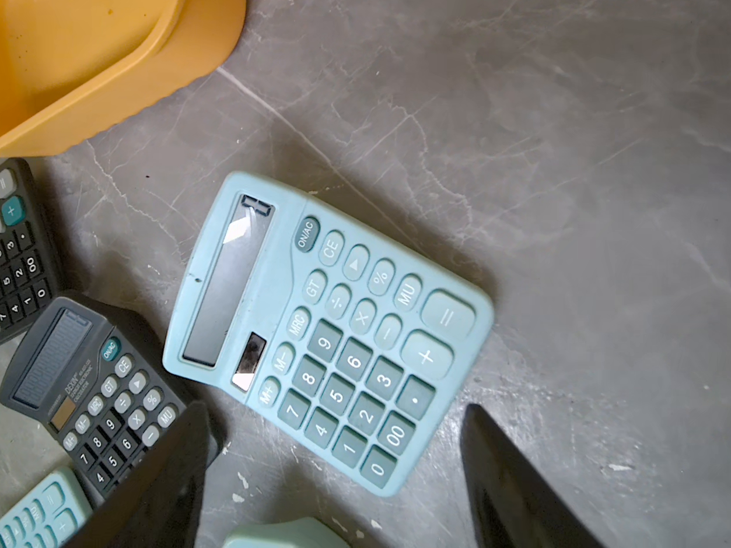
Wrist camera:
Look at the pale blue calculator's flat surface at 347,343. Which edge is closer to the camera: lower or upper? The upper edge
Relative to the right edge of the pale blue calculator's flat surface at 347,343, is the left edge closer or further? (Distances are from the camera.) Further
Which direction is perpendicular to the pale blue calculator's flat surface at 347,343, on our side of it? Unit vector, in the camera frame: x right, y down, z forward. x=-0.19, y=0.27, z=-0.94
